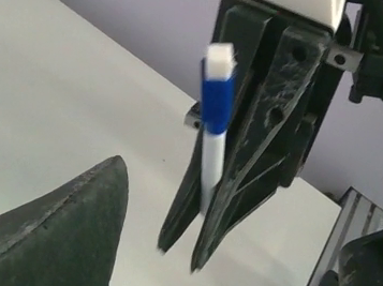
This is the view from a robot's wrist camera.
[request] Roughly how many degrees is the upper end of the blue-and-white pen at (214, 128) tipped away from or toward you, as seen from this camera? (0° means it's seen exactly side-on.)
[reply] 51° toward
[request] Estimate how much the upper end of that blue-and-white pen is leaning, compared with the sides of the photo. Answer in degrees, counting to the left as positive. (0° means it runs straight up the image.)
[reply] -5
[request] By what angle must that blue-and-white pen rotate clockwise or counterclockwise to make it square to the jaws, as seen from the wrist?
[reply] turn it 8° CCW
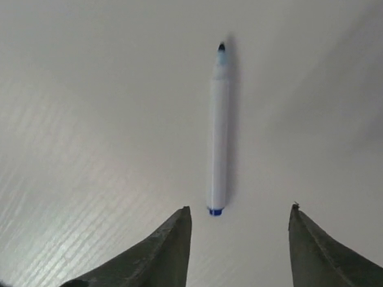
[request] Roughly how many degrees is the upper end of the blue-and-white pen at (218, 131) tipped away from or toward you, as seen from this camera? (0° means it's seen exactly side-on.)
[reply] 17° toward
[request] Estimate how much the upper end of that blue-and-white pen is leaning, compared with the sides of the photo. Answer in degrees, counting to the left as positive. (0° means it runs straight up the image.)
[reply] -2
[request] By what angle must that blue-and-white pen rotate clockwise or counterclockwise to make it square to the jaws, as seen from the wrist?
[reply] turn it 4° CCW
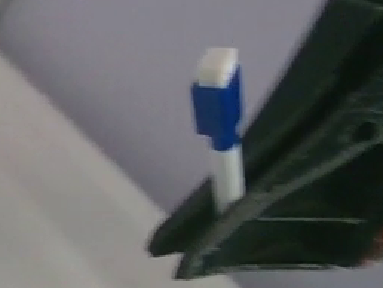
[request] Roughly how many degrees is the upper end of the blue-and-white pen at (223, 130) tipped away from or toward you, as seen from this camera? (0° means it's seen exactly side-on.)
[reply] 49° toward
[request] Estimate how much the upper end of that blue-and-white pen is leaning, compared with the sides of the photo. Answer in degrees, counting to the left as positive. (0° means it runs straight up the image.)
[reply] 7
